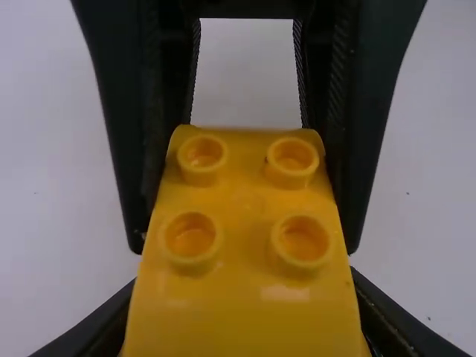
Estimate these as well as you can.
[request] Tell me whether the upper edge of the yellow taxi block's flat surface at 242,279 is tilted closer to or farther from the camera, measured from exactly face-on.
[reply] Farther from the camera.
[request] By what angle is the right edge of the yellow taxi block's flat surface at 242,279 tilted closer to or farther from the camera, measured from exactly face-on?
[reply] Farther from the camera by 1°.
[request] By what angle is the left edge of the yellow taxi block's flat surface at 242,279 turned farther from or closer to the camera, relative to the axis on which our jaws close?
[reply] Closer to the camera by 2°.
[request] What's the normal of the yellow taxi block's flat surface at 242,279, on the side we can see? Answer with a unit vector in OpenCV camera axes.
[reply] [0.00, -0.52, -0.86]
